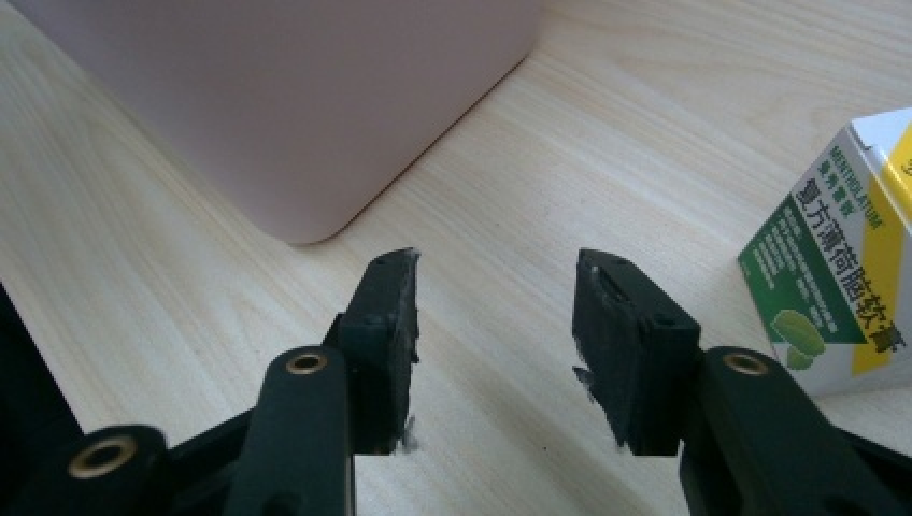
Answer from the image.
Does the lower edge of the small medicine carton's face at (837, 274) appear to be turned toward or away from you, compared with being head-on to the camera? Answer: Away.
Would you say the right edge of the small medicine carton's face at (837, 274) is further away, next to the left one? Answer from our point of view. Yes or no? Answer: No.
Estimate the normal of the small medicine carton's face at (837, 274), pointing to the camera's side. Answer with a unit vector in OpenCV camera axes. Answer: (-0.98, 0.16, 0.09)
